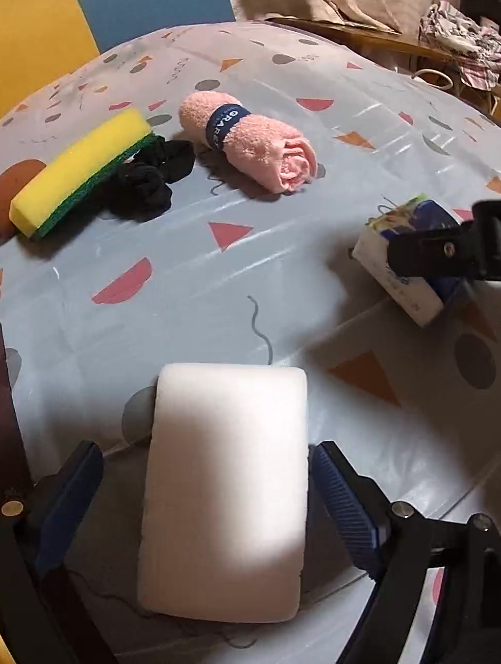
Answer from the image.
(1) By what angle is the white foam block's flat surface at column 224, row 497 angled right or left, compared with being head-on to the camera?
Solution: left by 3 degrees
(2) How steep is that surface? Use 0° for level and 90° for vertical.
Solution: 4 degrees
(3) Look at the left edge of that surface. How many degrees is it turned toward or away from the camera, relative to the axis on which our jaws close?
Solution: away from the camera by 7 degrees
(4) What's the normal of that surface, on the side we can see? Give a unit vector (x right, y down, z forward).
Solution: x=0.01, y=-0.53, z=-0.85
